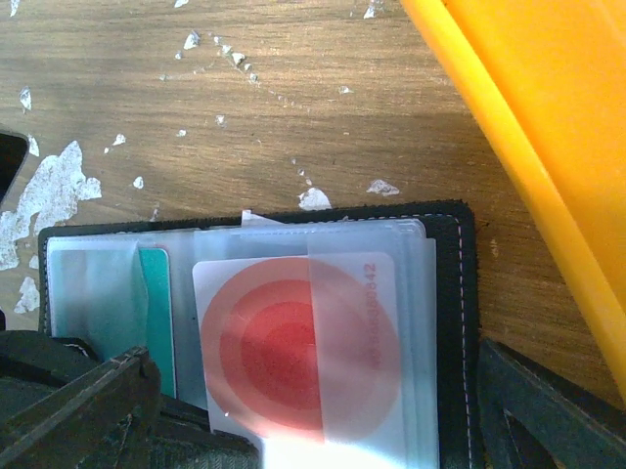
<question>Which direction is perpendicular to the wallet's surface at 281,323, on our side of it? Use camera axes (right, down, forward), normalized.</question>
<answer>[-0.37, 0.05, -0.93]</answer>
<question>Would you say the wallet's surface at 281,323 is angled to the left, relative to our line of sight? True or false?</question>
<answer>true</answer>
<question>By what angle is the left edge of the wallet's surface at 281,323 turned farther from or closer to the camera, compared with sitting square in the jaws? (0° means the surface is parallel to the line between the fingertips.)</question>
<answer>21 degrees farther</answer>
